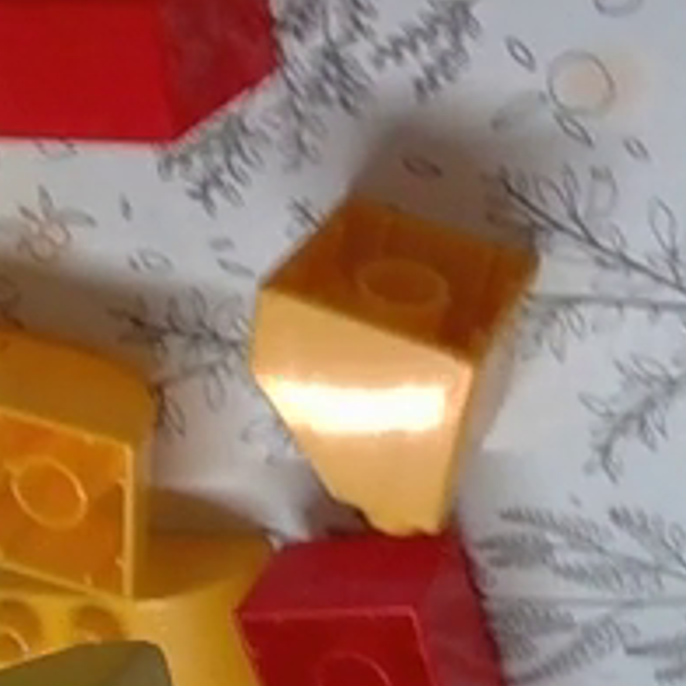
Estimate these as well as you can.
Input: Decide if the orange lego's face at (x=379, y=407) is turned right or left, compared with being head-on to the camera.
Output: Left.
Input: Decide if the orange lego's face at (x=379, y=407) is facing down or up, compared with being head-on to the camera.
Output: Down.
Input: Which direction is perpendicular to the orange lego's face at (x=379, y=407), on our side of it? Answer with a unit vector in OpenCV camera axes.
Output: (-0.34, 0.46, -0.82)
